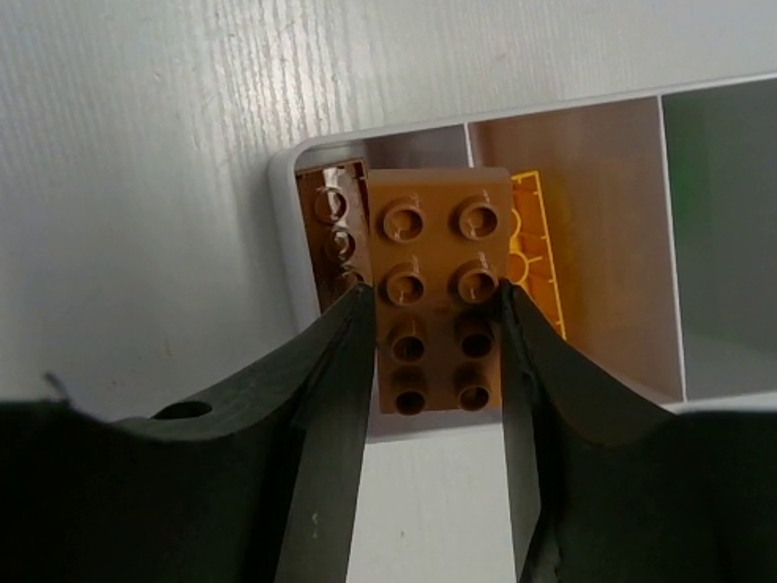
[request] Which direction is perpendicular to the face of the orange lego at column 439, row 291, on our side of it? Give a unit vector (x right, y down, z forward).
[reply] [0.00, 0.43, -0.90]
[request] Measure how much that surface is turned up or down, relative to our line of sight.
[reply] 25° down
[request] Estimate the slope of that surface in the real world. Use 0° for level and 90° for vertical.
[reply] 21°
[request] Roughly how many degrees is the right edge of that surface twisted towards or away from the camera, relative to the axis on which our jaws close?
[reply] 7° away
